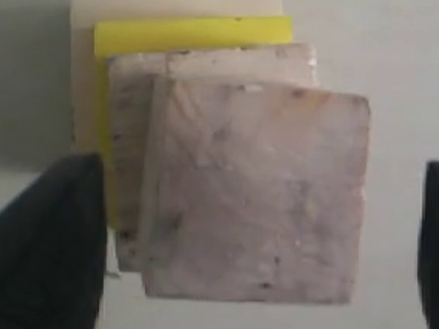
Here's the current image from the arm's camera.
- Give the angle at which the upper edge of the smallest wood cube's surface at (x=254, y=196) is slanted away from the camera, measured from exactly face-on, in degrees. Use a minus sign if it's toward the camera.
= -12
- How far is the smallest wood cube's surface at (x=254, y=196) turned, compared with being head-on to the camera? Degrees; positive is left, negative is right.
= -11
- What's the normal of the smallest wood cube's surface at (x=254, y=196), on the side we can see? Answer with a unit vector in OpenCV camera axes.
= x=0.15, y=0.16, z=-0.98
